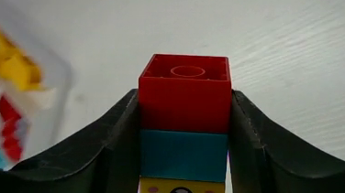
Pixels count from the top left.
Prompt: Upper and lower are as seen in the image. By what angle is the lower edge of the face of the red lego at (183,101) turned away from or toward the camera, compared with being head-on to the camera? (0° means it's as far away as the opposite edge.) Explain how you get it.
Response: Normal (right, down, forward): x=-0.10, y=0.31, z=-0.95
Result: 19 deg away from the camera

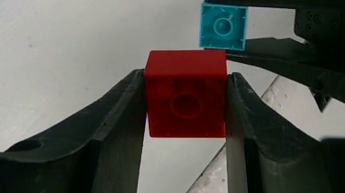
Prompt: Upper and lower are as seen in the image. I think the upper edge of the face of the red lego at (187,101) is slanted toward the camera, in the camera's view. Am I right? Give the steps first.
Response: Normal (right, down, forward): x=-0.08, y=0.55, z=-0.83
Result: yes

